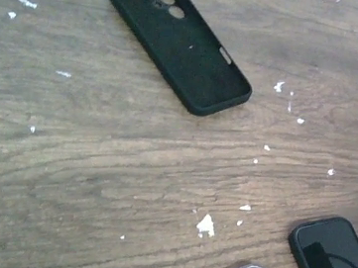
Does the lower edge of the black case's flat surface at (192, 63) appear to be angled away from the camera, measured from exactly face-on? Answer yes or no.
no
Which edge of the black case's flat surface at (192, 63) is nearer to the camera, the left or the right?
left
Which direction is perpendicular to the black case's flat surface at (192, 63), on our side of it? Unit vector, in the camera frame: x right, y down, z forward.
[0.23, -0.57, -0.79]
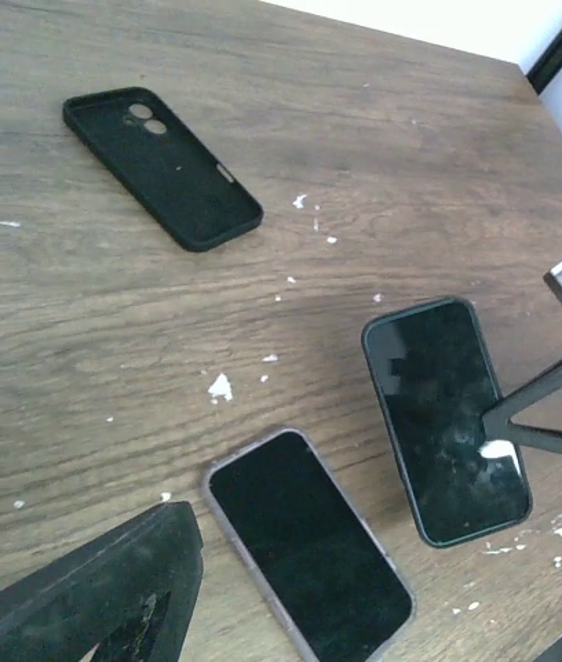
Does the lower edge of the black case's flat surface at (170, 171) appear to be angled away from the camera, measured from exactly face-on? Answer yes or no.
no
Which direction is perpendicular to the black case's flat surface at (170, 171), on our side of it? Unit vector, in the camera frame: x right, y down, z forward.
[0.27, -0.50, -0.82]
